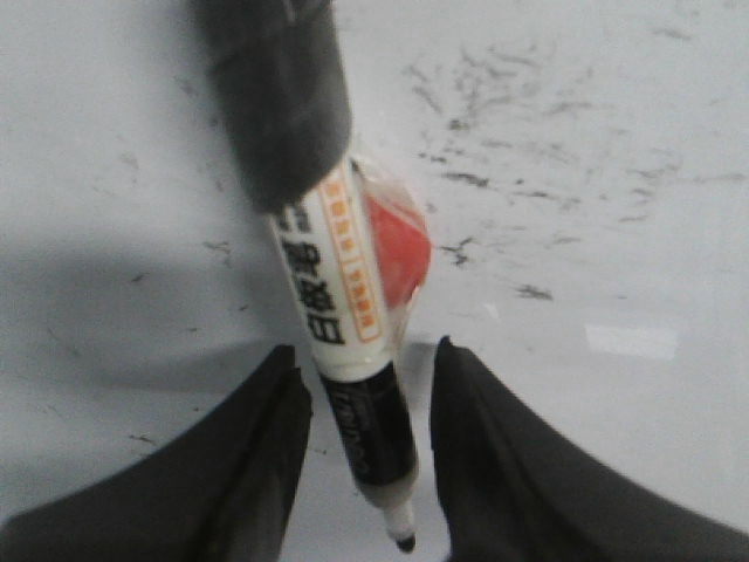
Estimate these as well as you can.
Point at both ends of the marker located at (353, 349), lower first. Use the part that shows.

(406, 552) and (306, 168)

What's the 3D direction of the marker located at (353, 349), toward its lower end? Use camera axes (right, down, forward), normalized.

x=0.19, y=0.84, z=0.51

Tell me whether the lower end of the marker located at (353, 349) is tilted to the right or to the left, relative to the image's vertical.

to the right

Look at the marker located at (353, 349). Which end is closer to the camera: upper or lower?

the upper end

